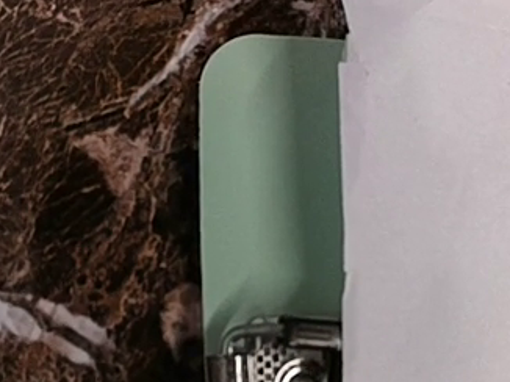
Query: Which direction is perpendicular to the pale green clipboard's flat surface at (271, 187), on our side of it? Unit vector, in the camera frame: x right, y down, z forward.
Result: [0.07, -0.22, -0.97]
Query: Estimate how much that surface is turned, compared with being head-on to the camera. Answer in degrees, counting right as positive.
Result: 6
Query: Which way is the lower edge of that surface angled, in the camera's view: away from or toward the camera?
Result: toward
